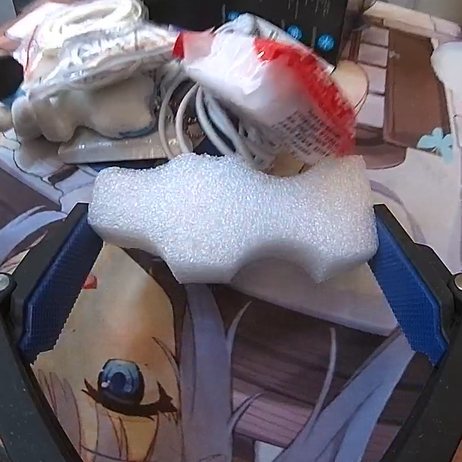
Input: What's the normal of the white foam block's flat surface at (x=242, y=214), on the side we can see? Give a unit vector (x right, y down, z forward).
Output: (-0.01, -0.34, -0.94)
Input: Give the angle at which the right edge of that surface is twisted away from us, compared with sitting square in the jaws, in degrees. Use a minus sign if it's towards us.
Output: -1
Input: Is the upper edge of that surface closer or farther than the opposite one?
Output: farther
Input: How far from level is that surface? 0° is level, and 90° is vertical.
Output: 9 deg
